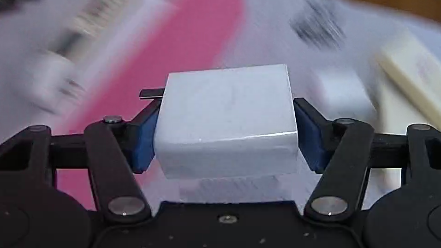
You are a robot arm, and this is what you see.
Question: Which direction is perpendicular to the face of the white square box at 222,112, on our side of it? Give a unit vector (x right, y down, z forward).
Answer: x=-0.08, y=-0.61, z=-0.79

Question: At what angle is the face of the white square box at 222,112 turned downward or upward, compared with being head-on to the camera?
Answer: 39° upward.

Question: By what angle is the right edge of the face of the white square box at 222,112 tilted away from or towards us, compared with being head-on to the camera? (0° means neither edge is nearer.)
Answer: 5° towards us.

